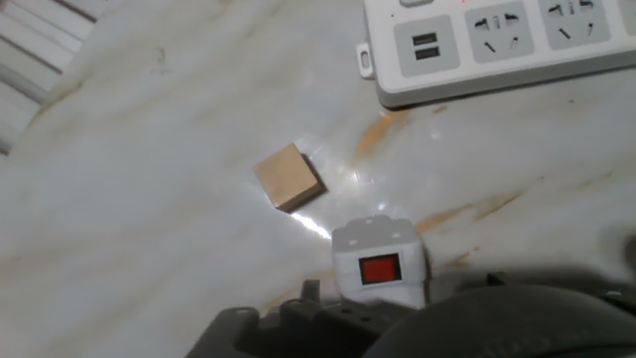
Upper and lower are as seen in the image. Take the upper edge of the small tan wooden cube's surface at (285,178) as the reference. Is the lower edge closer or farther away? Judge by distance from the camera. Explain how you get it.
Normal (right, down, forward): (-0.12, -0.16, -0.98)
Result: Closer

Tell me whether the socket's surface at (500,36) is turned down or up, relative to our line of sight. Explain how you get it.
Normal (right, down, forward): (-0.13, -0.10, -0.99)
Result: Up

